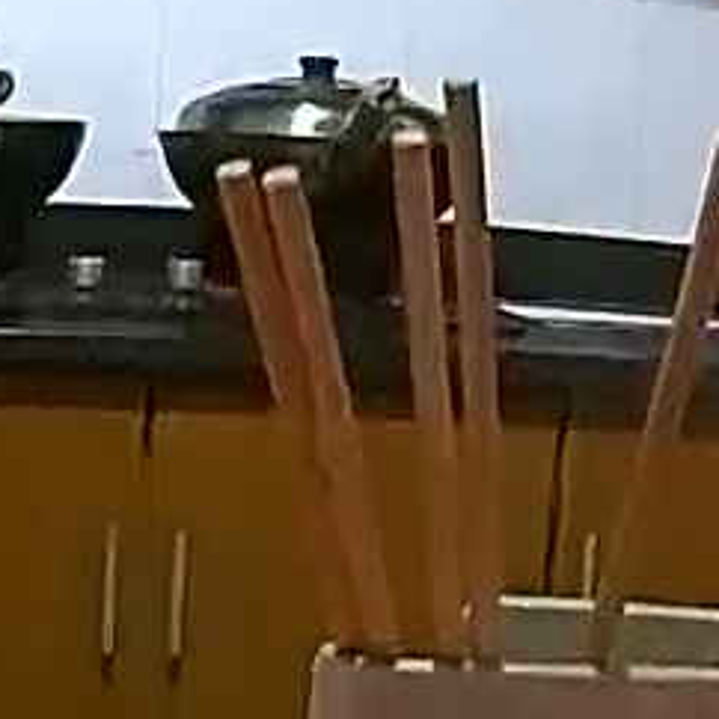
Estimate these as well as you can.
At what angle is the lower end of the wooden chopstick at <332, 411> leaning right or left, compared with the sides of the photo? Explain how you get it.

Ends: lower <383, 656>; upper <275, 167>
Result: 12° right

